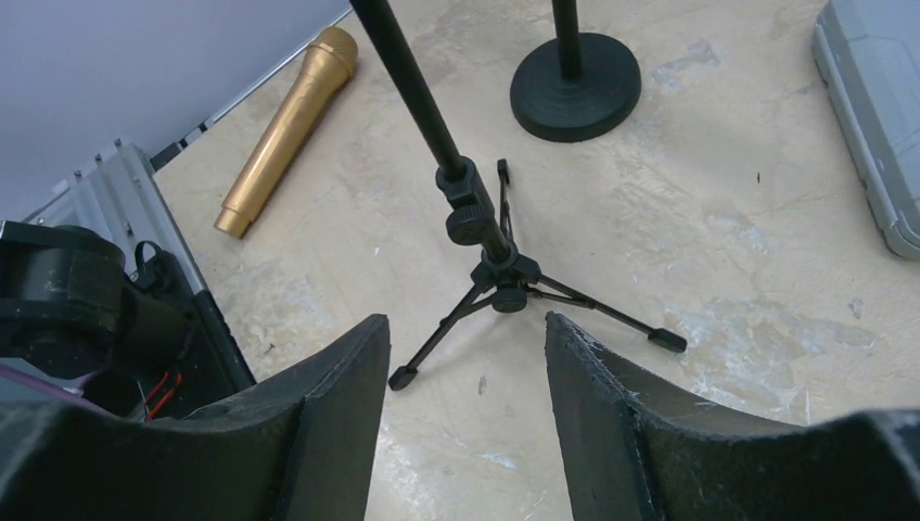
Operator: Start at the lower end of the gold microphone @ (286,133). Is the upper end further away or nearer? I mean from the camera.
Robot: Further away.
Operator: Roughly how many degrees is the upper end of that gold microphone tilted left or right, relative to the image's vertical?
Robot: Right by 31 degrees.
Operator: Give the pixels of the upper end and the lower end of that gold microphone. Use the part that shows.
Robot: (348,33) and (226,233)
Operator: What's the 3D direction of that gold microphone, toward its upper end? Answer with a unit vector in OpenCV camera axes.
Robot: [0.43, -0.88, 0.20]
